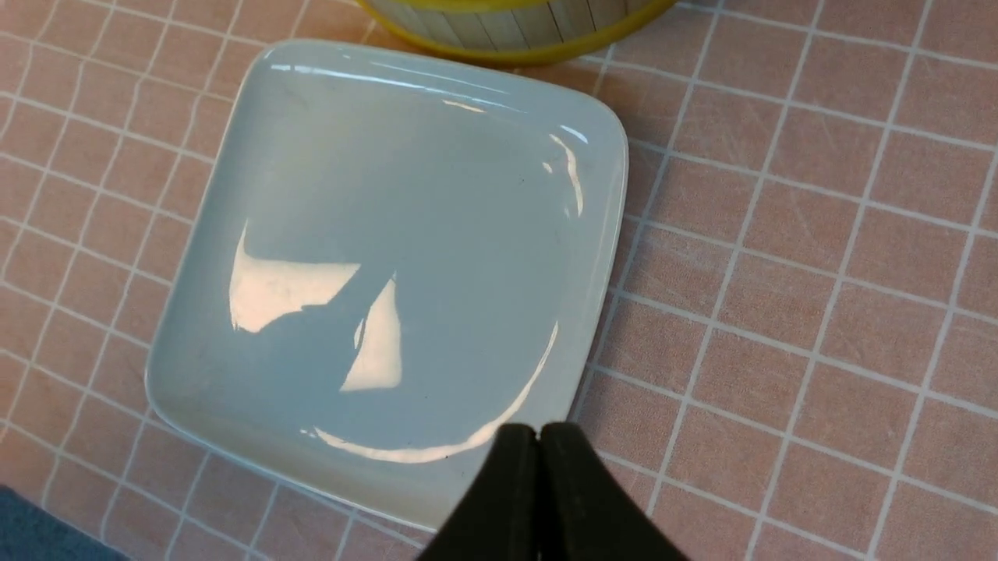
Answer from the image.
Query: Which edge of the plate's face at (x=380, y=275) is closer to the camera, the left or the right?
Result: right
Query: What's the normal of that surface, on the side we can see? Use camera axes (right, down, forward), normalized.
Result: x=-0.27, y=-0.16, z=-0.95
